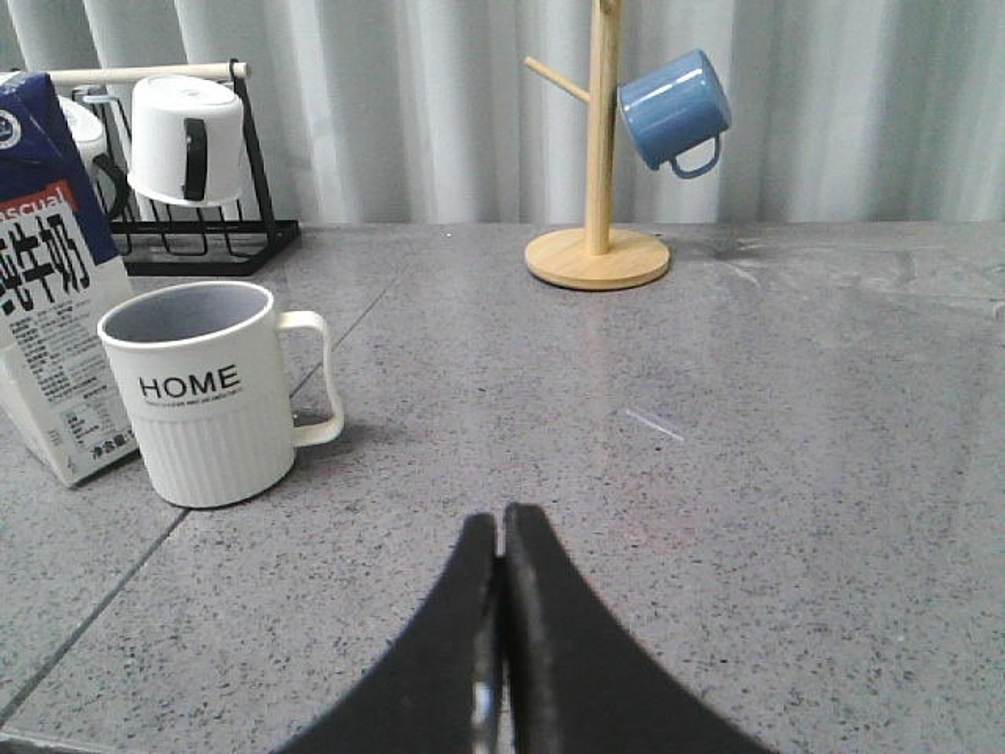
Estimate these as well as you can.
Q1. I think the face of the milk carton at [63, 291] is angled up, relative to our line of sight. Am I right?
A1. No

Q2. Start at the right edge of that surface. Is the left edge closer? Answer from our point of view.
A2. Yes

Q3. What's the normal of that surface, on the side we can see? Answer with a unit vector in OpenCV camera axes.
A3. x=0.75, y=0.29, z=-0.59

